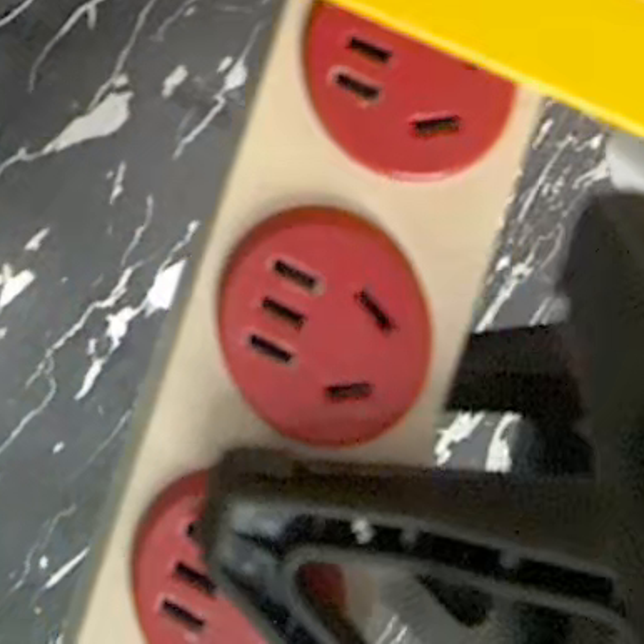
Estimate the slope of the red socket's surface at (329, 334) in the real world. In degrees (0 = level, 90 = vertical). 44 deg
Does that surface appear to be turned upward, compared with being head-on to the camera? nope
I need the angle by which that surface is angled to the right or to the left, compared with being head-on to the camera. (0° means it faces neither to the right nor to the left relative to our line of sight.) 0 deg
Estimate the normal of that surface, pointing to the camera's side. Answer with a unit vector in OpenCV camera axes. [-0.01, 0.56, -0.83]
